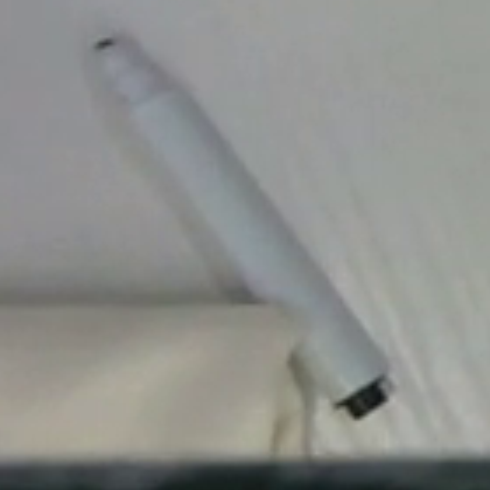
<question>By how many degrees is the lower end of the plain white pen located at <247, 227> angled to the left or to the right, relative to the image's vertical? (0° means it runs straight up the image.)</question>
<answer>38° to the right</answer>
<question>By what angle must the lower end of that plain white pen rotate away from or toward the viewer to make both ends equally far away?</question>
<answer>turn it 7° away from the viewer</answer>
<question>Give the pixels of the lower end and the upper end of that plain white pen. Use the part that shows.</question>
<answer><386, 405> and <99, 38></answer>
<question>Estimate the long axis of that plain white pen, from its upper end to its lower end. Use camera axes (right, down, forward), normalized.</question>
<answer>(0.56, 0.82, -0.12)</answer>
